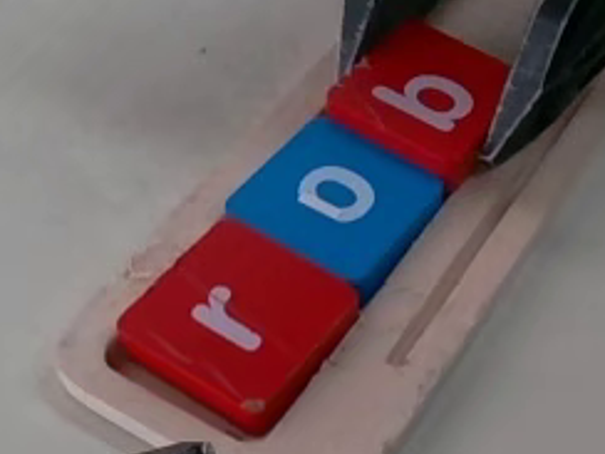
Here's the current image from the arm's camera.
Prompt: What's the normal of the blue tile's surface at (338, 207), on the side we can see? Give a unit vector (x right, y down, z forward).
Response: [0.01, -0.66, -0.75]

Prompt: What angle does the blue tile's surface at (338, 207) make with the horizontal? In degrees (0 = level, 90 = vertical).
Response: 2 degrees

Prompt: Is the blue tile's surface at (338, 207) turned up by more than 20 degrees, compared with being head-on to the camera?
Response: Yes

